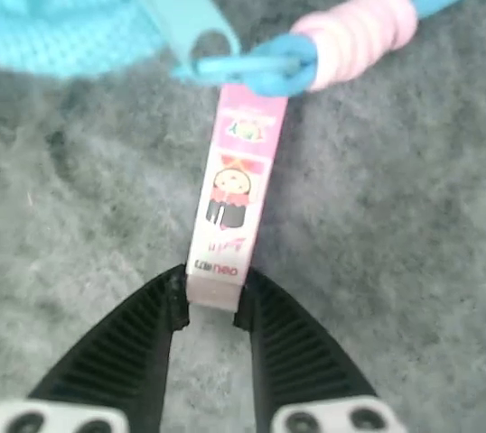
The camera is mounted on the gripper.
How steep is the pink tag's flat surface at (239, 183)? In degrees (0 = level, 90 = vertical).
4°
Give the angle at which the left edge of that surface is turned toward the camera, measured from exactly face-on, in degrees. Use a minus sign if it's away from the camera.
1
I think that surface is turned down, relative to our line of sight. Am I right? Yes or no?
Yes
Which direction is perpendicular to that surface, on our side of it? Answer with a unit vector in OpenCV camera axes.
x=0.02, y=0.27, z=-0.96
